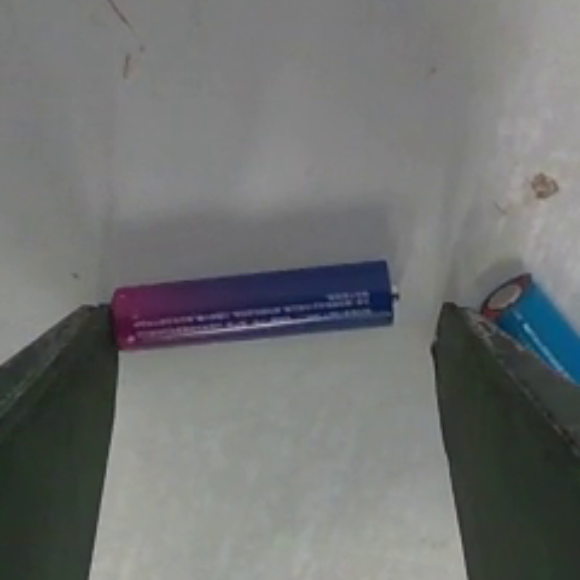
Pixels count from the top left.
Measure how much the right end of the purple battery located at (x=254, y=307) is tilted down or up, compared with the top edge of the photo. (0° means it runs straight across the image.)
Up by 6°
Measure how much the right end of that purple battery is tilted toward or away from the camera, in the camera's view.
Away by 1°
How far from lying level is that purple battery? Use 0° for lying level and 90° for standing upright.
6°
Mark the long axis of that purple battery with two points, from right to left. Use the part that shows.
(x=394, y=292) and (x=112, y=322)
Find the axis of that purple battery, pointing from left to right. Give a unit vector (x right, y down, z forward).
x=0.99, y=-0.11, z=0.05
